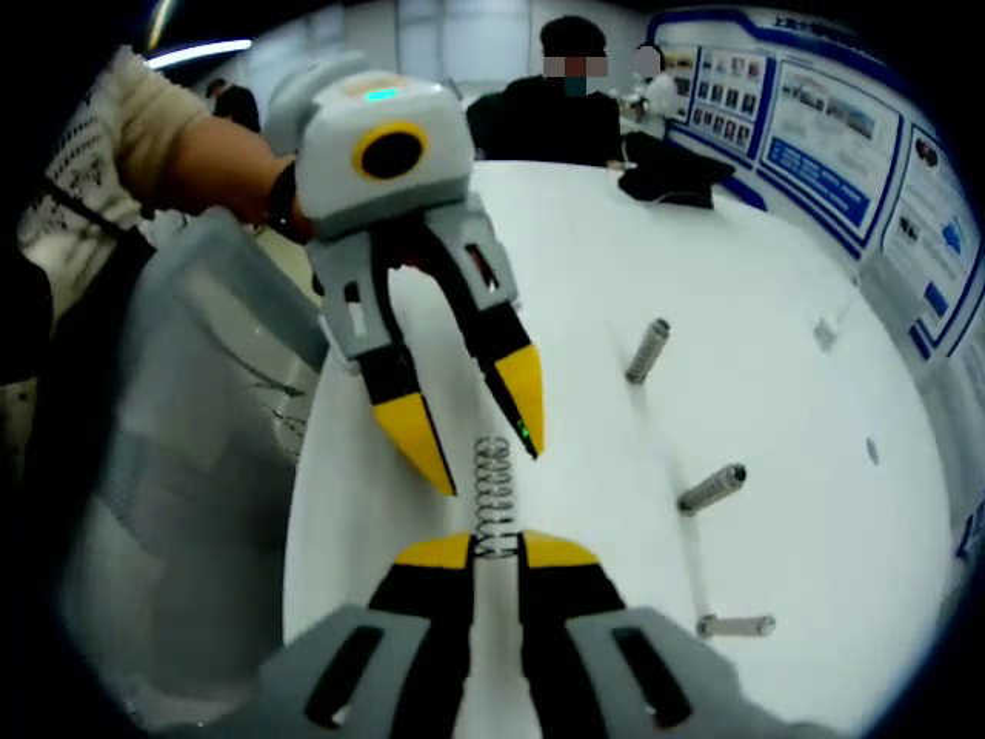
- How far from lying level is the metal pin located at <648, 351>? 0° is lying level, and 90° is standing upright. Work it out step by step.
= Ends: lower <631, 383>; upper <664, 320>
Axis, upper to lower (right, down, forward): [0.01, 0.61, 0.79]
Up: [0.00, -0.62, -0.79]
Result: 89 degrees.
